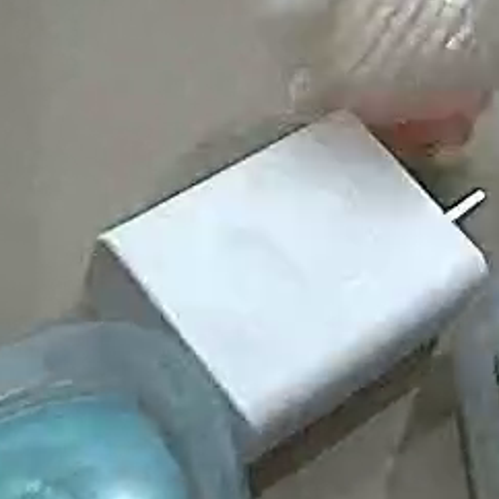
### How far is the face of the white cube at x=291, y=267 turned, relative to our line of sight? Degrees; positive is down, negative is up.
-28

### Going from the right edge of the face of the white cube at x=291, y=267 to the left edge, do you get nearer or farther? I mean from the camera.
nearer

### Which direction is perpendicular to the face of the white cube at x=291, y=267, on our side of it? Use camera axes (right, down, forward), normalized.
[0.24, -0.47, -0.85]

